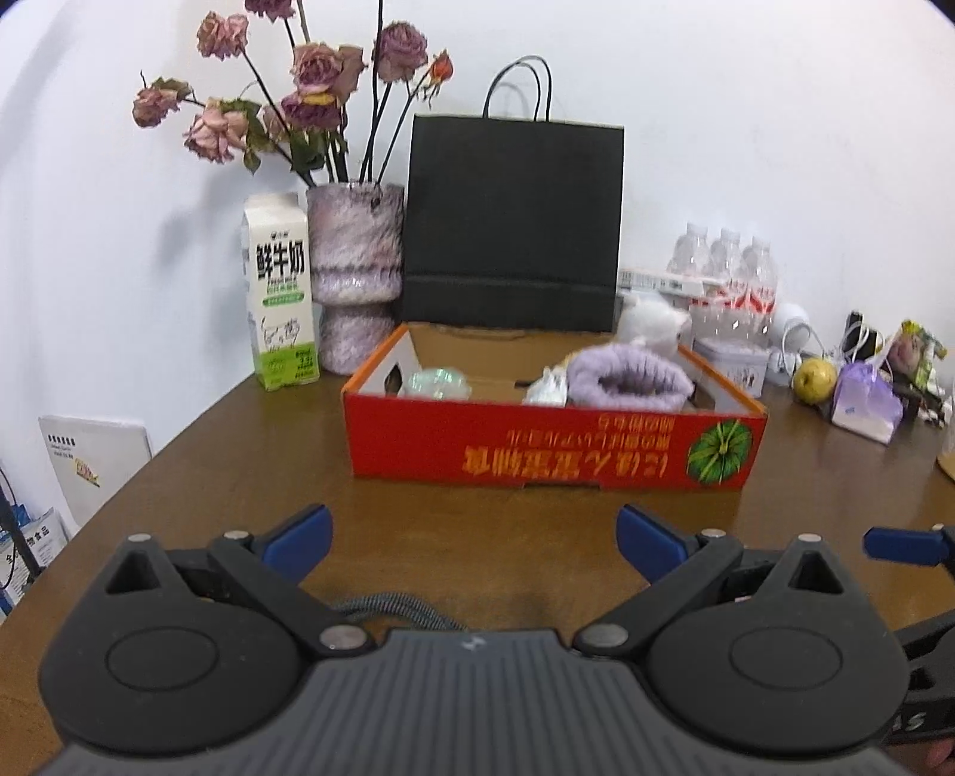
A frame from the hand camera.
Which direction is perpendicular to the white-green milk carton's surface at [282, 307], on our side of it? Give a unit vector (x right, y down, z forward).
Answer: [0.61, 0.28, -0.74]
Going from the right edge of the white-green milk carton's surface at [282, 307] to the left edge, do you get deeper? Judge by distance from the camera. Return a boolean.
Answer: false
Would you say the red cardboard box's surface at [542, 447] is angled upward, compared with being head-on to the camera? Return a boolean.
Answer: false
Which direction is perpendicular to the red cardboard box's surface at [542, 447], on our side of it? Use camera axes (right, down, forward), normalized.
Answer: [-0.04, 0.39, -0.92]
